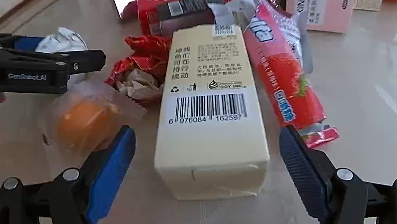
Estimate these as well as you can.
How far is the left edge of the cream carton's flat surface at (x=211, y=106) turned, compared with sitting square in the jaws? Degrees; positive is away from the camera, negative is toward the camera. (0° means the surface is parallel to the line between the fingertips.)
5

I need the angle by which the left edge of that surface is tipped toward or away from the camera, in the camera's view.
5° away from the camera

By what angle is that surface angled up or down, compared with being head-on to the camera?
39° up

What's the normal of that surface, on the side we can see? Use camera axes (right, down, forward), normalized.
[-0.11, -0.61, -0.79]

